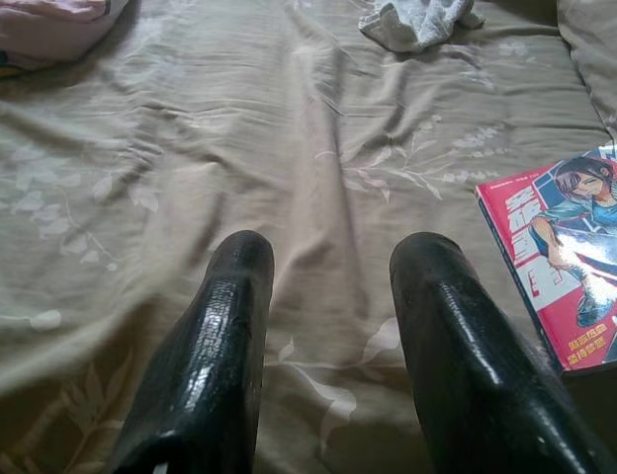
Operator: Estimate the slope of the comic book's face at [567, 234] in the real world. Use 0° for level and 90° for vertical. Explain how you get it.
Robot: Normal (right, down, forward): [-0.49, -0.60, -0.63]
Up: [0.06, -0.56, -0.83]
Result: 34°
